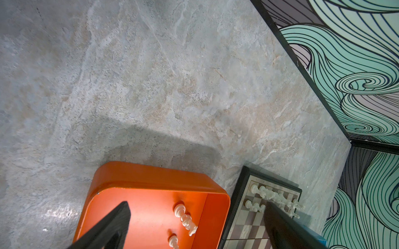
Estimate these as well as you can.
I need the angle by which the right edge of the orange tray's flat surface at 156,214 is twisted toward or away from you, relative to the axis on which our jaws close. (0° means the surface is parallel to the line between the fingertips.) Away from me by 29 degrees
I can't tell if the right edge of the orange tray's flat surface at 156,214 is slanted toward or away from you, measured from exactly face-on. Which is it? Away from me
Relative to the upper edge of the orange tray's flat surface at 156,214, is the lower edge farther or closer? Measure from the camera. Farther
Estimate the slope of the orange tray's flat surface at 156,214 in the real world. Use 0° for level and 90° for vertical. 0 degrees
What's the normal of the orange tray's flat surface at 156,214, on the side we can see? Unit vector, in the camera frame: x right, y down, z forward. x=0.51, y=0.14, z=-0.85
